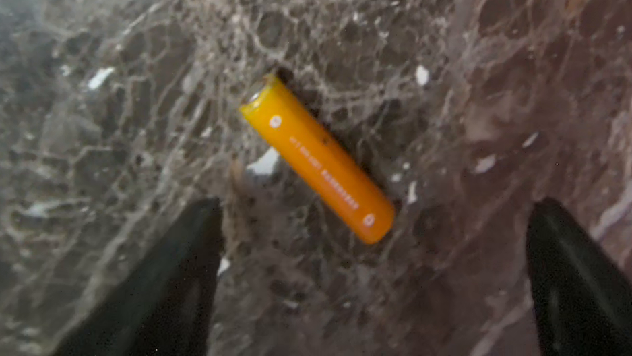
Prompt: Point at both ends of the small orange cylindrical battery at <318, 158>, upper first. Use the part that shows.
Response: <254, 87> and <387, 234>

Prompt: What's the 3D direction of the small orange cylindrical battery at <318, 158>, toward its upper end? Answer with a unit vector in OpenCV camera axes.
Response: [-0.67, -0.63, -0.39]

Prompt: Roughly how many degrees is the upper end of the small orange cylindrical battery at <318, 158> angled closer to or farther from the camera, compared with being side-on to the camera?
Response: closer by 22 degrees

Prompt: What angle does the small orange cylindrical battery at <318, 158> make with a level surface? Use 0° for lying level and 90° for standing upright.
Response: 4 degrees

